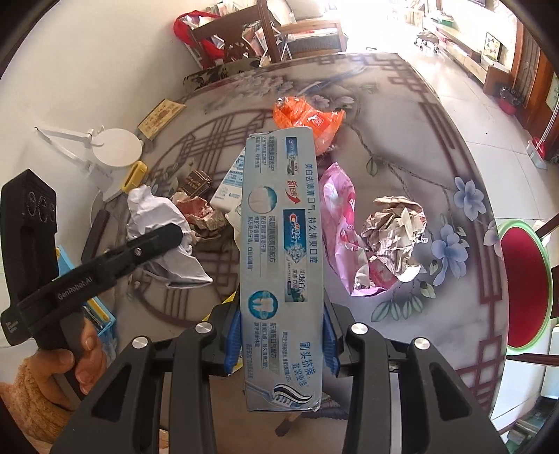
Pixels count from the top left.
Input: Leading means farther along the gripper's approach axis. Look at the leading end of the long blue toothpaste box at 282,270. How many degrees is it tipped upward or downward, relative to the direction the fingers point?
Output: 67 degrees up
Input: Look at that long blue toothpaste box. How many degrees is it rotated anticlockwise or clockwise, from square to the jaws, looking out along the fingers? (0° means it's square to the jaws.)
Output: 1 degree anticlockwise
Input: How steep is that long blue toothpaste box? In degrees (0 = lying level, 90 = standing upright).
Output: 14 degrees
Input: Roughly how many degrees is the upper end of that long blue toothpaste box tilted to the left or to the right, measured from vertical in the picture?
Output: 1 degree left
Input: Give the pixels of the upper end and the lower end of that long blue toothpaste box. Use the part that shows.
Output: 280,127 and 283,412
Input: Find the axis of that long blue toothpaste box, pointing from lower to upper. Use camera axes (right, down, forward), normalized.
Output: (-0.01, -0.98, 0.18)
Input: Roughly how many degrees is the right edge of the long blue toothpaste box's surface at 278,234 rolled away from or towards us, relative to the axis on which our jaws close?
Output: 3 degrees towards
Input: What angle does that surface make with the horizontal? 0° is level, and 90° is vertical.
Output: 20 degrees
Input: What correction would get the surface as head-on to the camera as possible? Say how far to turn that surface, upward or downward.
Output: turn it 10 degrees down
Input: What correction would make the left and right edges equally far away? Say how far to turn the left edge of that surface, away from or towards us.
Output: turn it 3 degrees towards us
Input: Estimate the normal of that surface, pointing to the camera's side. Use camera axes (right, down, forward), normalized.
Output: (-0.04, -0.20, -0.98)
